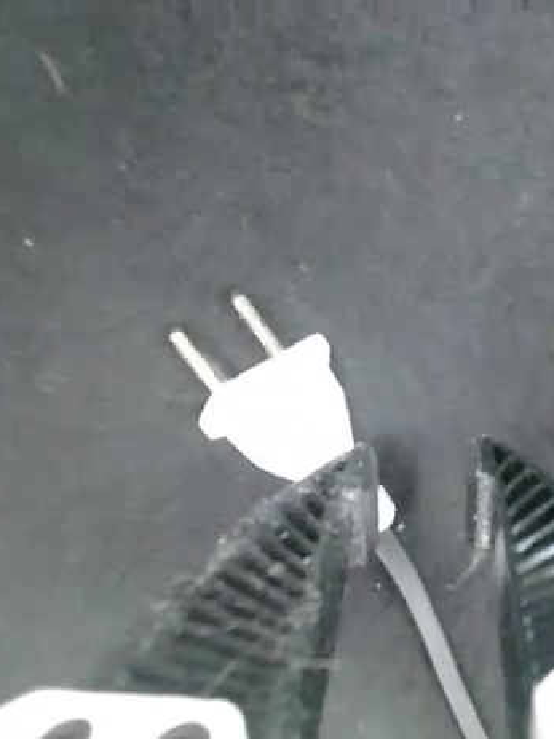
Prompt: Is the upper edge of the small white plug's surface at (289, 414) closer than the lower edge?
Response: yes

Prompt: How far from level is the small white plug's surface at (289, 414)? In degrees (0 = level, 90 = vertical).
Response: 2°

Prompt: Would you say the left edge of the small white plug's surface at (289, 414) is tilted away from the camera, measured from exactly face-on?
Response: yes

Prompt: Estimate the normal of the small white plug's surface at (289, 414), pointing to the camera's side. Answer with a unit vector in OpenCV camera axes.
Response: x=-0.16, y=0.40, z=-0.90

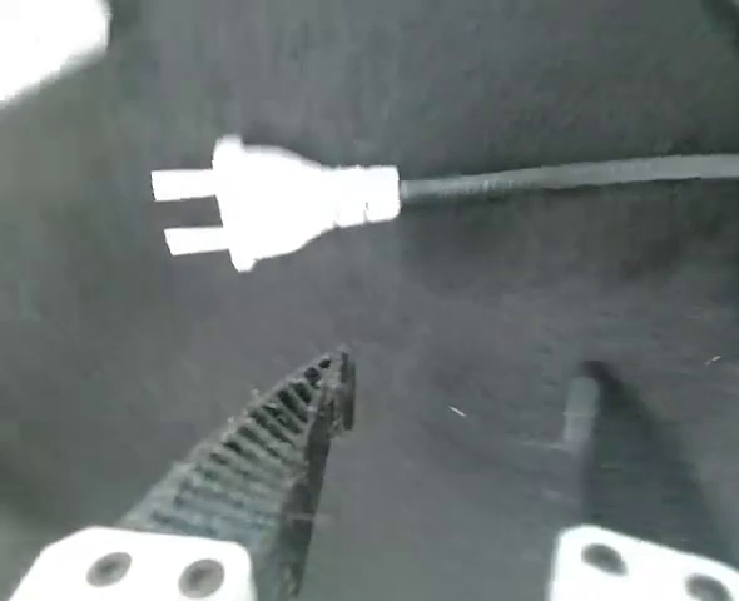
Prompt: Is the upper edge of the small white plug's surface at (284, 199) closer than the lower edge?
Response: yes

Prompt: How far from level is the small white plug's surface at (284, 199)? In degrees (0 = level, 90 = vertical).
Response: 1°

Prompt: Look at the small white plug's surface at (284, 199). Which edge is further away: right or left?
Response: the left edge

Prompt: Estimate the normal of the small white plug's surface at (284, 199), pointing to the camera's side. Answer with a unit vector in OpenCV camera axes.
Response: x=-0.08, y=0.53, z=-0.85

